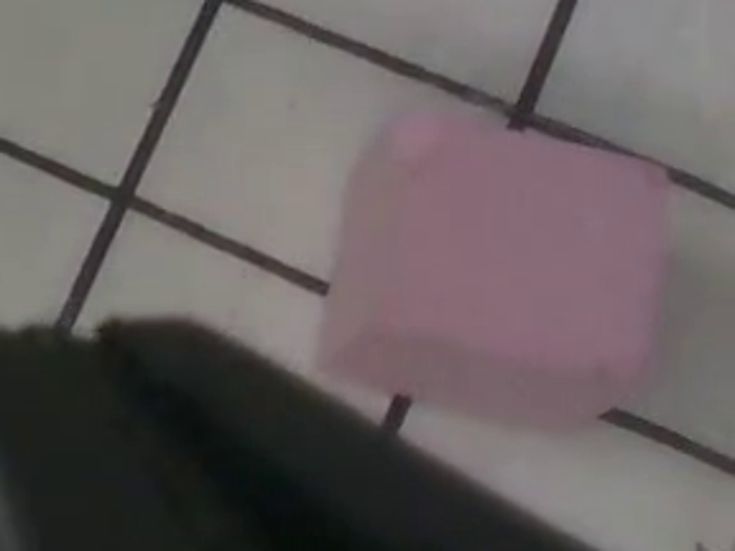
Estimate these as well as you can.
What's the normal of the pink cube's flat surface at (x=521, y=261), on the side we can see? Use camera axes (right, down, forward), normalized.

[0.22, -0.23, -0.95]

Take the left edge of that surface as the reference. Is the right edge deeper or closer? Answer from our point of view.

deeper

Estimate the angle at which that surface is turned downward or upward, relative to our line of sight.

up by 15 degrees

